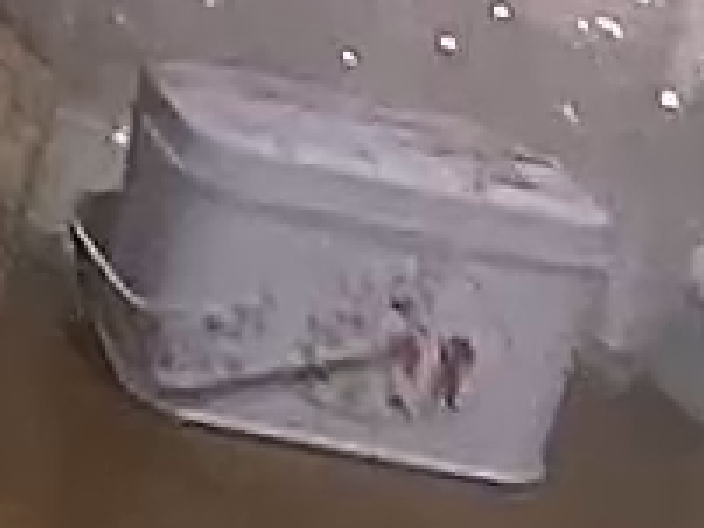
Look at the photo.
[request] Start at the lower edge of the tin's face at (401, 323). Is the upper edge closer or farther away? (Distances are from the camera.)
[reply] closer
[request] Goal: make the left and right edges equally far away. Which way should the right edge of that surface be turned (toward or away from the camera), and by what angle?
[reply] turn it 21 deg toward the camera
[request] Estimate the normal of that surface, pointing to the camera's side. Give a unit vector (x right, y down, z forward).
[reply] (0.32, 0.27, -0.91)
